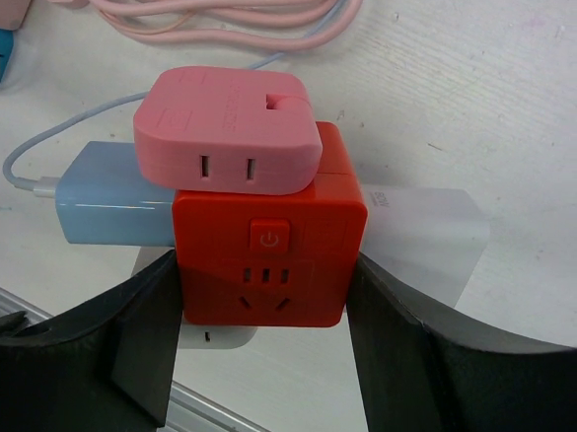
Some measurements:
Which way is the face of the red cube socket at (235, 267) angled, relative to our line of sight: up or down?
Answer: Down.
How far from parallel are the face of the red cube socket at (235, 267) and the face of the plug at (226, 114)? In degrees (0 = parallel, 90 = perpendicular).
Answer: 85 degrees.
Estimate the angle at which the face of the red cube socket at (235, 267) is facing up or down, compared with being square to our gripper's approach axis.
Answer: Up by 16 degrees.
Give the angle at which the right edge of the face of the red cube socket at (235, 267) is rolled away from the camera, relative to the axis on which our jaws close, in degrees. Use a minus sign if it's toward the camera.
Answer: 1
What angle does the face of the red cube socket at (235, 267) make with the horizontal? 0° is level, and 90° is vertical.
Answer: 23 degrees.
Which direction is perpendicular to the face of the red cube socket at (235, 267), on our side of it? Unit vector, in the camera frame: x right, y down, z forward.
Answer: [0.06, 0.58, -0.81]
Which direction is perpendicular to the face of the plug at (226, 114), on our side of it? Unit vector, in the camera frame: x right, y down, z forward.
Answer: [0.13, -0.75, -0.64]
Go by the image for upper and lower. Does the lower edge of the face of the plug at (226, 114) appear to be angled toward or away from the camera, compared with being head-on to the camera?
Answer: Toward the camera.
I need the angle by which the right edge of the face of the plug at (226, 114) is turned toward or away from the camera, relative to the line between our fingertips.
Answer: Away from the camera by 6 degrees.
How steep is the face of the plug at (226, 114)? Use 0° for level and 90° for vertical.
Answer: 69 degrees.
